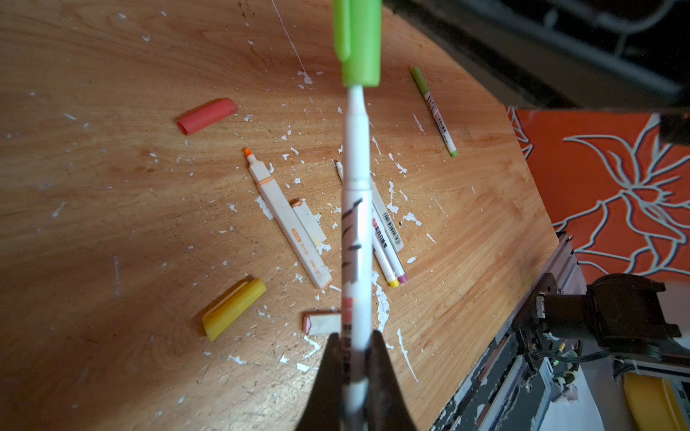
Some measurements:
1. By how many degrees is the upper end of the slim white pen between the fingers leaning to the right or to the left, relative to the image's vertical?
0 degrees
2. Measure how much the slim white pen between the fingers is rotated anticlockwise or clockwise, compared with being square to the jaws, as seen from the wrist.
0 degrees
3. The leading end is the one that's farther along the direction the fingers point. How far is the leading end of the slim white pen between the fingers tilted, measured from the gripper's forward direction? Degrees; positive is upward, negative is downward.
63
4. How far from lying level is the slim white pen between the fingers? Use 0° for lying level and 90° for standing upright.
15 degrees
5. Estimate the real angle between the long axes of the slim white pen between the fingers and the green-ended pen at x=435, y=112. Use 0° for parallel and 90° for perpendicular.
27 degrees
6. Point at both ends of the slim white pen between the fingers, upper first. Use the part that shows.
x=357, y=85 and x=356, y=429
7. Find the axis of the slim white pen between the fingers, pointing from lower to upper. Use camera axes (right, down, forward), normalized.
[0.00, -1.00, -0.02]
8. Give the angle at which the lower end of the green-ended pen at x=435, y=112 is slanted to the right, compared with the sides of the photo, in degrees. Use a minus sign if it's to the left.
25
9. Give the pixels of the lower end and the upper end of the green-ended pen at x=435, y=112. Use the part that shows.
x=455, y=156 and x=413, y=67
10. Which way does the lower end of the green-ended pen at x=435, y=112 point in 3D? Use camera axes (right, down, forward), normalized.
[0.45, 0.89, 0.01]
